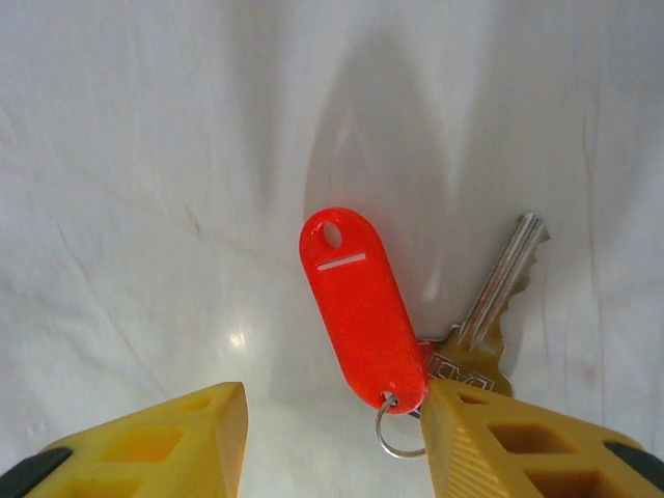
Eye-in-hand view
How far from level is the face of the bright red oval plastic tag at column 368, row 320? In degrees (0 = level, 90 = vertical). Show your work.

Normal (right, down, forward): [-0.24, 0.17, -0.96]
Up: [-0.24, 0.16, -0.96]
Result: 0°.

